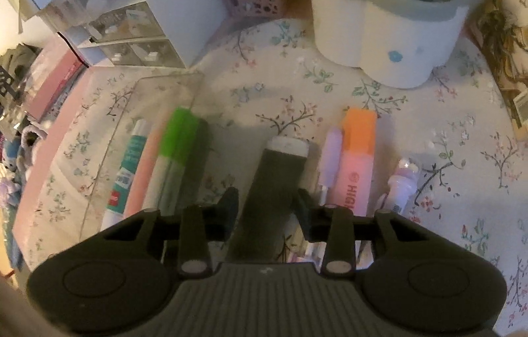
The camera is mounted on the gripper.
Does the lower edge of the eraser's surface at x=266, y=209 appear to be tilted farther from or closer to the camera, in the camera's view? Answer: closer to the camera
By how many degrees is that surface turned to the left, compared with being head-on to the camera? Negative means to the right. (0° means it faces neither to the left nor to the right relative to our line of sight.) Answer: 14
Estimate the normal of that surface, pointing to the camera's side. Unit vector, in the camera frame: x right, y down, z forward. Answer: x=-0.25, y=-0.36, z=-0.90
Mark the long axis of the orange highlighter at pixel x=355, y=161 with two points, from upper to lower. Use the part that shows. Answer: x=360, y=108 and x=347, y=214
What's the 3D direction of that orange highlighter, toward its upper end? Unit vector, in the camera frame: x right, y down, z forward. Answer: x=0.27, y=-0.91, z=0.32
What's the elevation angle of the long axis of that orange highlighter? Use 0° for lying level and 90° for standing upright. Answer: 2 degrees
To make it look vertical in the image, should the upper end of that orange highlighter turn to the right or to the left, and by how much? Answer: turn it 7 degrees to the left
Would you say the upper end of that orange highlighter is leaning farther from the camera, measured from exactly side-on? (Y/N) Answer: Y
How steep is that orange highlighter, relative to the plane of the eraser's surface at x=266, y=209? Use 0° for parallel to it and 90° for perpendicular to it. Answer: 2 degrees
